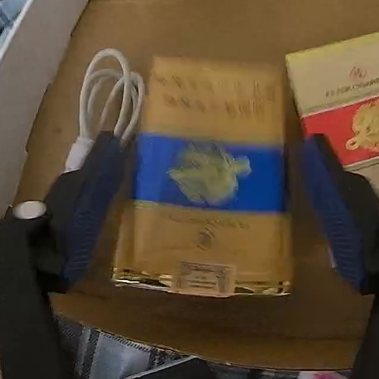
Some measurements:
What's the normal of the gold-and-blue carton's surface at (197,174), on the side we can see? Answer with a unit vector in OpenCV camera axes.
[-0.01, -0.19, -0.98]
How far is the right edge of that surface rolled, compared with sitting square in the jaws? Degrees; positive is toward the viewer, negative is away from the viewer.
-2
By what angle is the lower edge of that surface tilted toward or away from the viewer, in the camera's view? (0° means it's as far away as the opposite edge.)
13 degrees toward.
